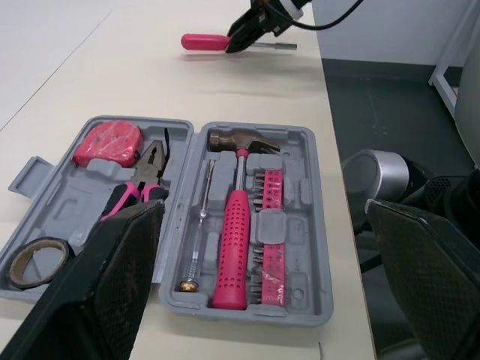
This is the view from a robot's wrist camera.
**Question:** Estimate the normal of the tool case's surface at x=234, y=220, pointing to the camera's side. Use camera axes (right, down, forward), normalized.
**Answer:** x=-0.01, y=-0.64, z=-0.77

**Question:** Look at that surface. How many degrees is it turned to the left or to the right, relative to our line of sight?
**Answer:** left by 2°

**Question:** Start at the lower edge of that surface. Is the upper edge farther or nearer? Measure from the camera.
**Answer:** farther

